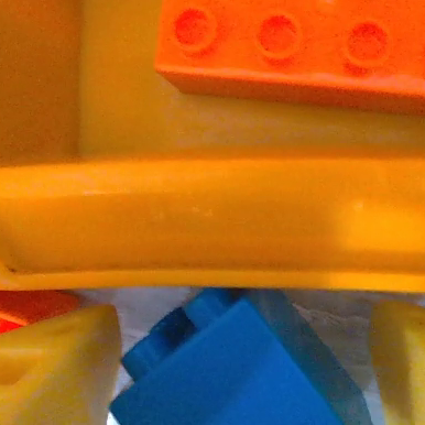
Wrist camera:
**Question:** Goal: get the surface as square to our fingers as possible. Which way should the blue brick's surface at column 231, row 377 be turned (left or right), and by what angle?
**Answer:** turn it 8° right

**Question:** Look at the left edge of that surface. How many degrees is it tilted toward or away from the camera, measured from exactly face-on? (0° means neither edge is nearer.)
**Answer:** 9° away

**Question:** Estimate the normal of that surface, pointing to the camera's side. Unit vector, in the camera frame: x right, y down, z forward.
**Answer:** (-0.18, 0.02, -0.98)

